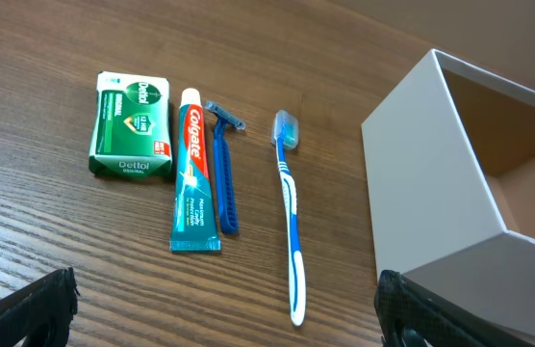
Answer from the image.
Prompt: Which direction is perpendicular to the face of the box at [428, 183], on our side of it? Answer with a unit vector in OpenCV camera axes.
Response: x=-0.93, y=-0.29, z=-0.22

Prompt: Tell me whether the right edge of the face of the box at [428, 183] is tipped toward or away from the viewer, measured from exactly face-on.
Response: Toward

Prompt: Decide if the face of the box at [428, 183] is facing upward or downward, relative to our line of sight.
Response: Up

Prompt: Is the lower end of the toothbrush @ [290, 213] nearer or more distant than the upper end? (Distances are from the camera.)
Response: Nearer

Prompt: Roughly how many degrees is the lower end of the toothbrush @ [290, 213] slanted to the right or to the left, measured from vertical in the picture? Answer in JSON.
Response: {"direction": "right", "degrees": 6}

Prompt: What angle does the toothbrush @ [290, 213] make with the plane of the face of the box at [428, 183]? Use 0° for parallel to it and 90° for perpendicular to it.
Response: 9°

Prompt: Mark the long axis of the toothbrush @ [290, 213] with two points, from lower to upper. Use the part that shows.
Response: [301, 326] and [279, 110]

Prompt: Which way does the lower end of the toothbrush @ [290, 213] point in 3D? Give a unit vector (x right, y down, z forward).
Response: x=0.05, y=0.81, z=-0.58

